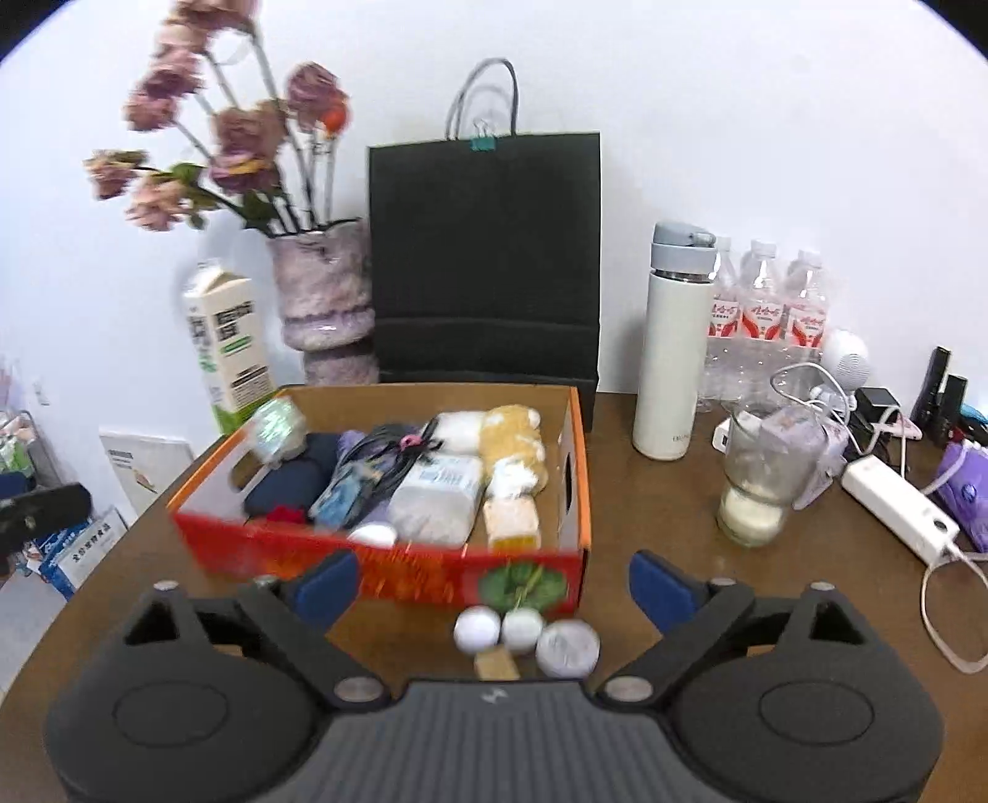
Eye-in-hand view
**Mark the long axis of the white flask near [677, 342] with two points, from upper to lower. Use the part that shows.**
[687, 223] and [659, 461]

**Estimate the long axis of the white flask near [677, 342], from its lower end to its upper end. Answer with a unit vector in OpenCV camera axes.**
x=-0.04, y=-0.90, z=-0.43

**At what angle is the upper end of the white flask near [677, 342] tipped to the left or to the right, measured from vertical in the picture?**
7° right

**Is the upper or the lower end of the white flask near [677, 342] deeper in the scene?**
lower

